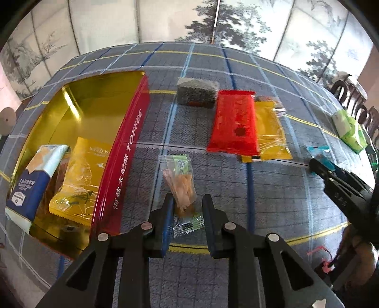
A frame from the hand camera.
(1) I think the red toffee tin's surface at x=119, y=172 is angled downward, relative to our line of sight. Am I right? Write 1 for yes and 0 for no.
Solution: 1
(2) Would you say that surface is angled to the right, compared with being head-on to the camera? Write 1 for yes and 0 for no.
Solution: 1
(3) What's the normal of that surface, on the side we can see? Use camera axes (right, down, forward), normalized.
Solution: x=1.00, y=0.08, z=0.04
